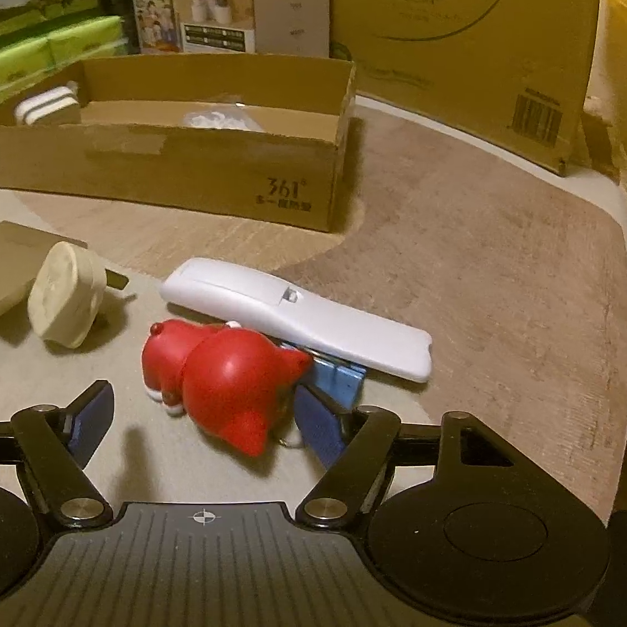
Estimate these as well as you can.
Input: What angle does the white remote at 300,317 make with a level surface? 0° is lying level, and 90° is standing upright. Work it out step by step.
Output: Ends: right 433,364; left 166,270
Axis, left to right (right, down, forward): [0.94, 0.33, -0.06]
Up: [0.11, -0.65, -0.75]
Result: 4 degrees
